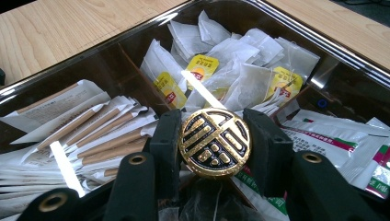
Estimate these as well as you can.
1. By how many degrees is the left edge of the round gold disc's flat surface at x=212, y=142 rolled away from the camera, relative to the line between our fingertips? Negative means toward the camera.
5
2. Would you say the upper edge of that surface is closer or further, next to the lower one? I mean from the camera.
Further
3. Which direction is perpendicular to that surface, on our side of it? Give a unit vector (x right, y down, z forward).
[-0.08, -0.54, -0.84]
